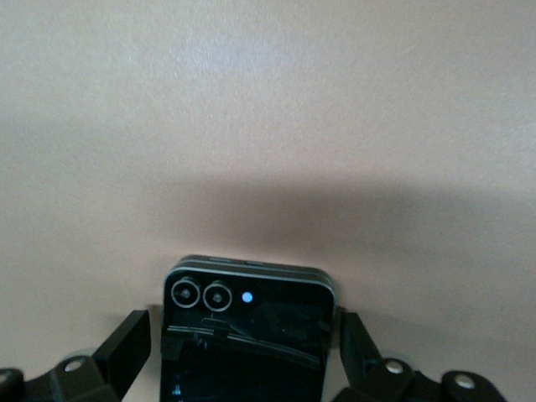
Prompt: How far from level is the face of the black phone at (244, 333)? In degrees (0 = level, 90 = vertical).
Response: 4°

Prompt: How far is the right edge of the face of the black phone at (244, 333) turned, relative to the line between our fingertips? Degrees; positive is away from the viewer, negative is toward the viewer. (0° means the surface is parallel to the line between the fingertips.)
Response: -2

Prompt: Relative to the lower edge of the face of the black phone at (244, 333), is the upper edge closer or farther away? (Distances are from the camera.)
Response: Closer

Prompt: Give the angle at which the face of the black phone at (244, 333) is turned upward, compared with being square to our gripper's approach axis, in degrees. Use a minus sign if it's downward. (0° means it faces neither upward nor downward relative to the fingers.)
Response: 0

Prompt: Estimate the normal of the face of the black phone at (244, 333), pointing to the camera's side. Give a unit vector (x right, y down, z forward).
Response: x=-0.03, y=0.11, z=-0.99

